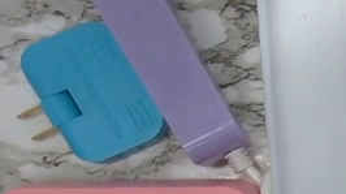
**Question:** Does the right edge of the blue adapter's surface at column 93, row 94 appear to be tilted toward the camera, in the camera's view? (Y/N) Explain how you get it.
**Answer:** Normal (right, down, forward): [-0.26, -0.13, -0.96]
Result: Y

